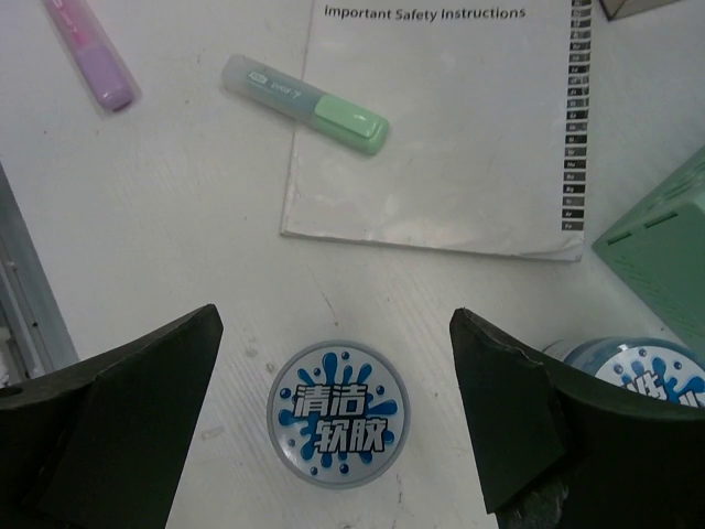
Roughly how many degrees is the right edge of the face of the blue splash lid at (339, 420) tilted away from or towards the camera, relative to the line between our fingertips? 3 deg towards the camera
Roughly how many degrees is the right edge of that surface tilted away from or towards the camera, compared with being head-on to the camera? 5 deg towards the camera
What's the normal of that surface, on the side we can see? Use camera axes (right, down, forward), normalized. x=-0.05, y=-0.19, z=-0.98
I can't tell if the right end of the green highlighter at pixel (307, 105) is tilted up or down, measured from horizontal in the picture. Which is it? down
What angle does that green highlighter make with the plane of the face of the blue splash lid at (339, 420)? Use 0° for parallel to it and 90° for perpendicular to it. 6 deg
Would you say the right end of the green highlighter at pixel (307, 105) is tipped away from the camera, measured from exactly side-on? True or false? false
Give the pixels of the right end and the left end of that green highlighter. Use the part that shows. (384, 140) and (224, 67)
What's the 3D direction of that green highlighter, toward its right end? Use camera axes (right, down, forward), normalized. x=0.85, y=0.47, z=-0.24
